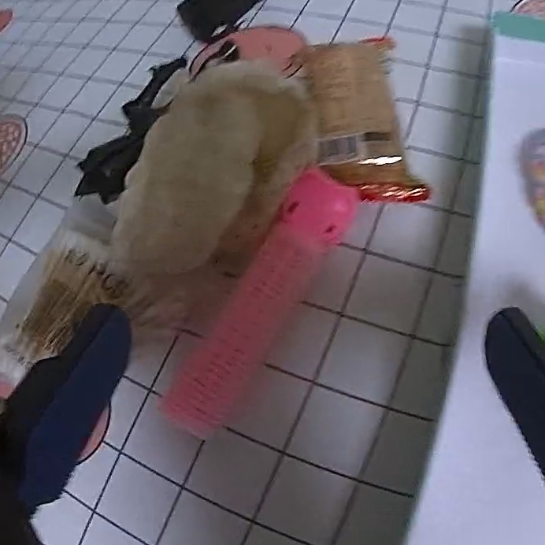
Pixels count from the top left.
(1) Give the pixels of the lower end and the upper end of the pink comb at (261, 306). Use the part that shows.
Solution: (183, 430) and (338, 180)
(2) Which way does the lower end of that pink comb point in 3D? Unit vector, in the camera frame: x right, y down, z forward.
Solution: [-0.51, 0.83, -0.24]
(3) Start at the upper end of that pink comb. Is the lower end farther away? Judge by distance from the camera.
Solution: No.
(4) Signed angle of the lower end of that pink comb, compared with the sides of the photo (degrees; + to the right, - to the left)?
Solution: -32
